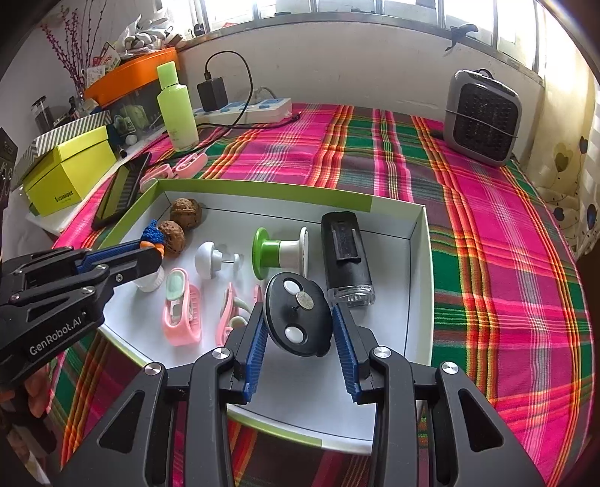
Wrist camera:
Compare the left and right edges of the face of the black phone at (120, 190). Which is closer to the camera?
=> The right edge
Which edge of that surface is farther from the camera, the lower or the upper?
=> The upper edge
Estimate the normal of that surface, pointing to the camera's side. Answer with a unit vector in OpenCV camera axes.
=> x=-0.07, y=-0.60, z=-0.80
